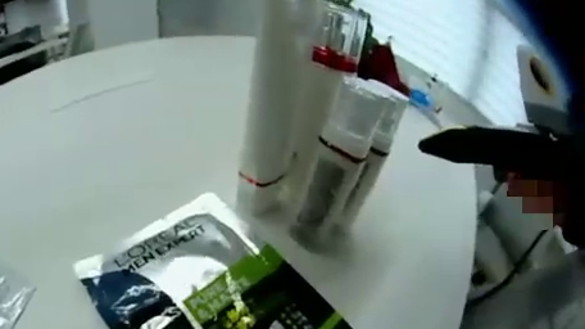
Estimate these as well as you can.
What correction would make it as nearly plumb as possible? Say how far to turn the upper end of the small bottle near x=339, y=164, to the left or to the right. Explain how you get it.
Ends: upper x=365, y=82; lower x=305, y=245
Axis, lower to upper (right, down, forward): [0.25, -0.85, -0.47]
Up: [0.27, -0.82, -0.50]
Result: Turn it right by 2°
